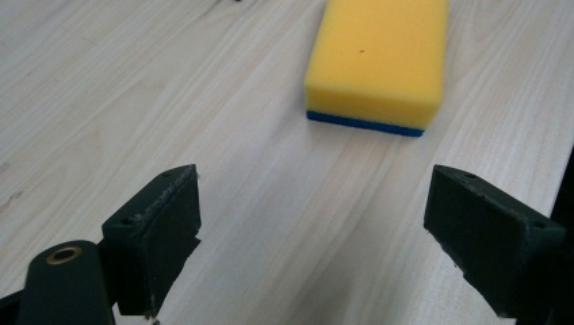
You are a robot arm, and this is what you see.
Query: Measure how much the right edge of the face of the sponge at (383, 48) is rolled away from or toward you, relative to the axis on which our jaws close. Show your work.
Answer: Normal (right, down, forward): (-0.10, -0.39, -0.92)
Line between the fingertips: (1.00, 0.00, 0.00)
Result: Toward by 5°
